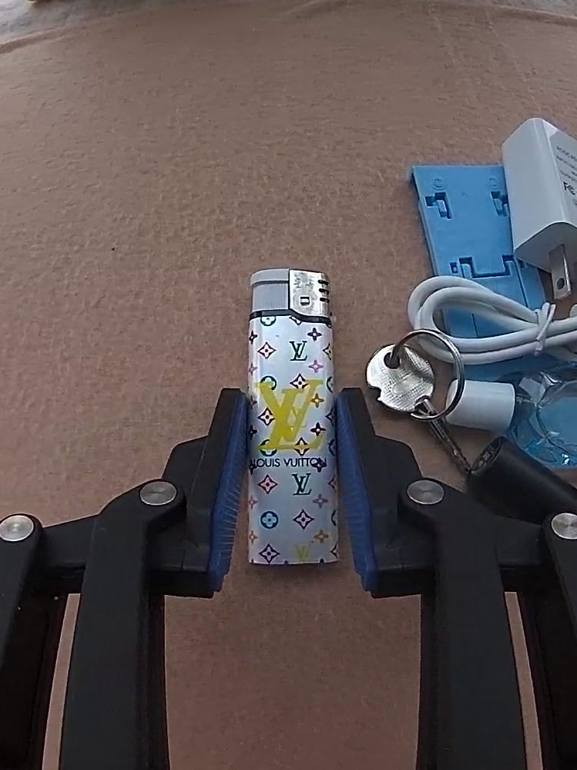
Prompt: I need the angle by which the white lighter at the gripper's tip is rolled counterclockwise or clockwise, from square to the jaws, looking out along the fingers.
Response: Counterclockwise by 2 degrees.

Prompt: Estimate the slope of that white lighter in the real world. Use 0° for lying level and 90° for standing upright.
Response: 2 degrees.

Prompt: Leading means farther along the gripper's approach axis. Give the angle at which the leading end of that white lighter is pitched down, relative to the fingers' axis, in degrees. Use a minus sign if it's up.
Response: -49

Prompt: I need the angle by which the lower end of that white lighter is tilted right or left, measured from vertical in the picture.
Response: Right by 1 degree.

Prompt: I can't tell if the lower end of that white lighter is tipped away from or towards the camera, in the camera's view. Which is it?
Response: Towards.

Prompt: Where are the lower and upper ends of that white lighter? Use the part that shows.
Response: (x=295, y=566) and (x=289, y=268)

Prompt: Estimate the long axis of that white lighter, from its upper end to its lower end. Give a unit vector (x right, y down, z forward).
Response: (0.02, 0.98, -0.22)

